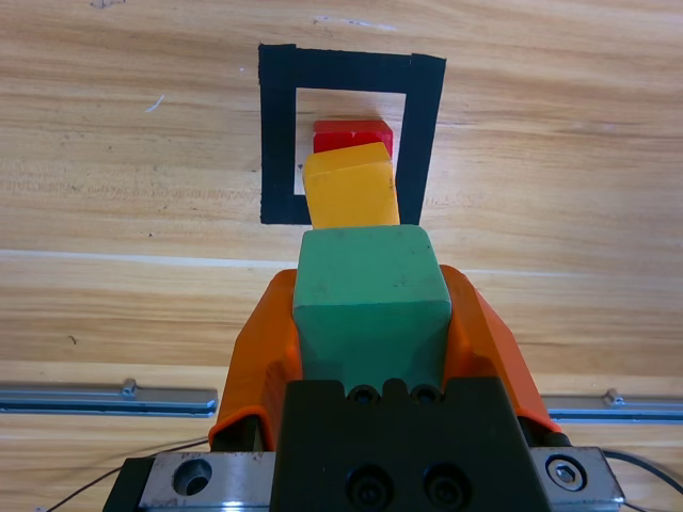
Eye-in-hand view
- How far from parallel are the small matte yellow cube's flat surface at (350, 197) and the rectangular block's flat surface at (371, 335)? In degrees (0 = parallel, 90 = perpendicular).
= 5 deg
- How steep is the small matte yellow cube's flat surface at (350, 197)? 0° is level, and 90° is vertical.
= 2 deg
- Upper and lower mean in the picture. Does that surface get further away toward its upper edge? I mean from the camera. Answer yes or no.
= no
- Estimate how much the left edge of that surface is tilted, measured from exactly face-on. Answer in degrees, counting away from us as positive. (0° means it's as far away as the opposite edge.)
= -3
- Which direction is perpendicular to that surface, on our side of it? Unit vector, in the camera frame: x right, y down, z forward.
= [0.03, 0.41, -0.91]
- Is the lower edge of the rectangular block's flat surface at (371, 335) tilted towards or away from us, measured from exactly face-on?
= away
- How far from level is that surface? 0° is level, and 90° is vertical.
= 5 deg
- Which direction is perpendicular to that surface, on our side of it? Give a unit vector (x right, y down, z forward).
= [0.00, 0.49, -0.87]
